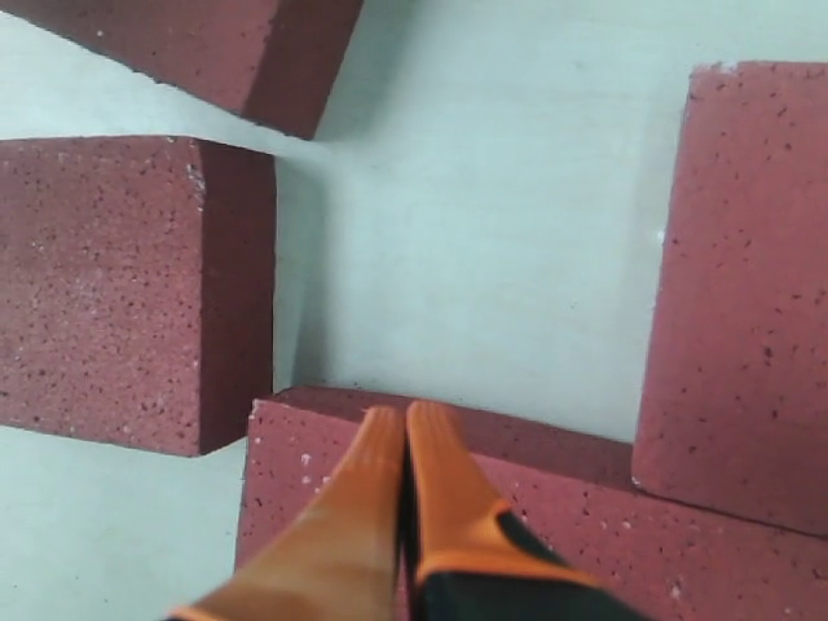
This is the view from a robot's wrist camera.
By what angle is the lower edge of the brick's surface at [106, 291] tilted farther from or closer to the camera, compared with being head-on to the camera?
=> 4° farther from the camera
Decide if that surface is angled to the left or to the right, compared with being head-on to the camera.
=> To the left
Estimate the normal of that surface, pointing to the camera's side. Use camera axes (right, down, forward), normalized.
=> (-0.35, 0.08, -0.93)
